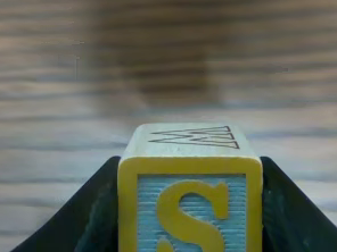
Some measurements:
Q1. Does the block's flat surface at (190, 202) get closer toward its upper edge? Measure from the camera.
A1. Yes

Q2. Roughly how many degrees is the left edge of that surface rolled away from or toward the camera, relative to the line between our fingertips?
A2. Toward by 1 degree

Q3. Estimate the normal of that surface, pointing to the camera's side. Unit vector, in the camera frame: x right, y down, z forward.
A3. (-0.02, 0.13, -0.99)

